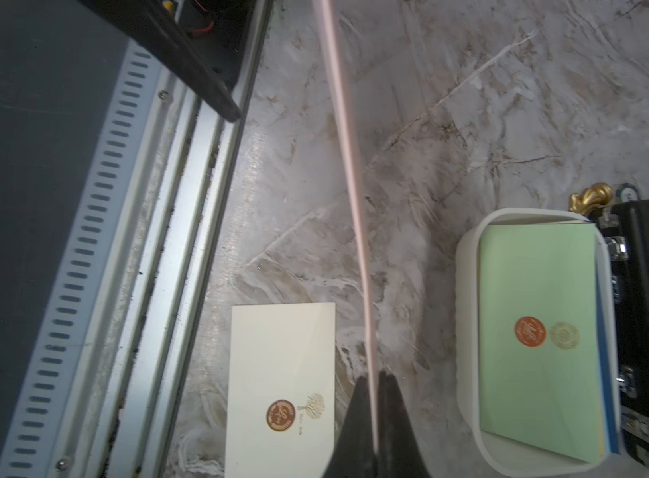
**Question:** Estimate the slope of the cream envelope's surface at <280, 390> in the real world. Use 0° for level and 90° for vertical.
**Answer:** 1°

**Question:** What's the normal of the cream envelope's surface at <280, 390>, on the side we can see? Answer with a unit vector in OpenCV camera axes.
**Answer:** (-0.04, -0.11, -0.99)

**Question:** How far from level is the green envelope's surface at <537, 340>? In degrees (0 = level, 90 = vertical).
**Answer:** 35°

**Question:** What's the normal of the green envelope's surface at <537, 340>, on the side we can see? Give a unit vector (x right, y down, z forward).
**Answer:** (-0.61, -0.07, -0.79)

